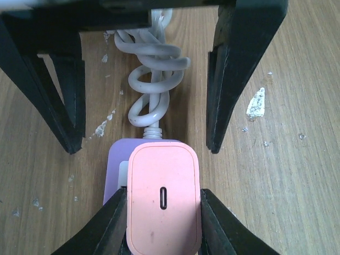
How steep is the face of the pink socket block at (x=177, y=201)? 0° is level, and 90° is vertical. 3 deg
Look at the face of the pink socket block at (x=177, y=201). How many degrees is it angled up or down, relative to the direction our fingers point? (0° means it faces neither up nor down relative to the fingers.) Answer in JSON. {"direction": "up", "degrees": 42}
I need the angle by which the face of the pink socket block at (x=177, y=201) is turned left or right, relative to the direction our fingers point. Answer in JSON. {"direction": "left", "degrees": 2}
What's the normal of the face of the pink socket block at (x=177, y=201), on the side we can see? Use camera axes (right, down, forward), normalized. (-0.01, -0.28, -0.96)
